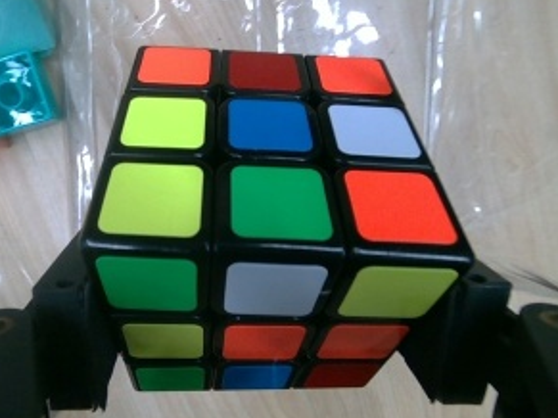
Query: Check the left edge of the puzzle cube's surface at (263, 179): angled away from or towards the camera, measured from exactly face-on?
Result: towards the camera
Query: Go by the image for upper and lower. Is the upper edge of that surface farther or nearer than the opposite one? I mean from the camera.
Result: farther
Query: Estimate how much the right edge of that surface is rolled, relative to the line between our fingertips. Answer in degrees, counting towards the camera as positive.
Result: -1
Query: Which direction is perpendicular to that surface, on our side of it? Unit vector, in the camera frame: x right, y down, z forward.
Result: [0.14, -0.59, -0.80]
